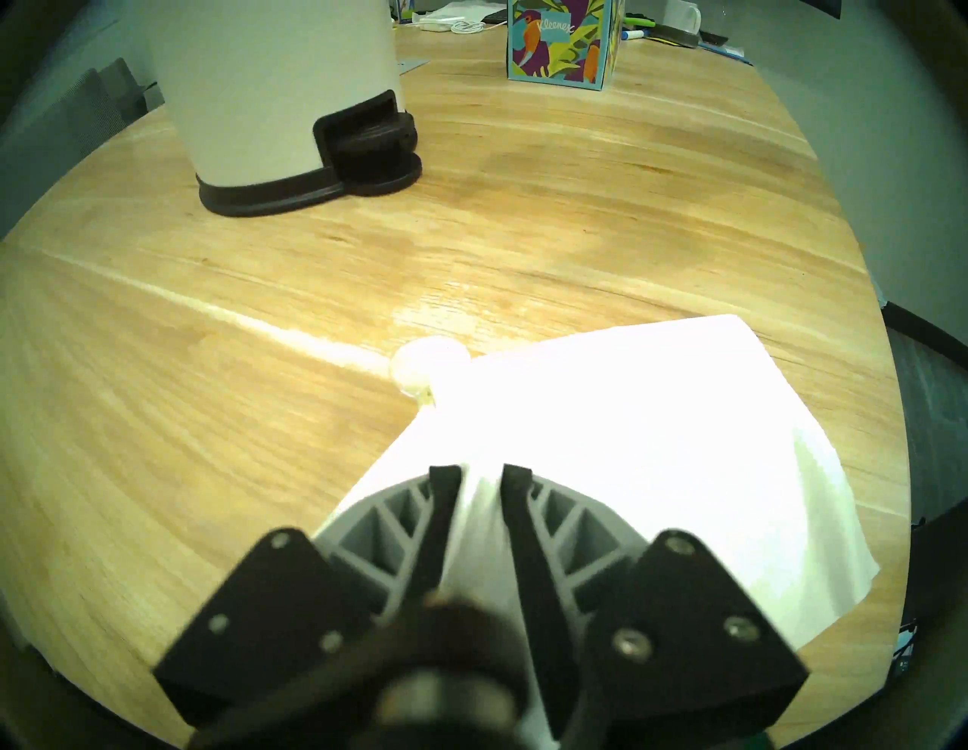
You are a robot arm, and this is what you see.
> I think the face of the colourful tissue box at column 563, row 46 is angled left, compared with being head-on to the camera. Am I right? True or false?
true
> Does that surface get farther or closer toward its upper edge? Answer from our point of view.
closer
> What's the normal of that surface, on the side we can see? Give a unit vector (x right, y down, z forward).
x=-0.39, y=0.76, z=-0.52
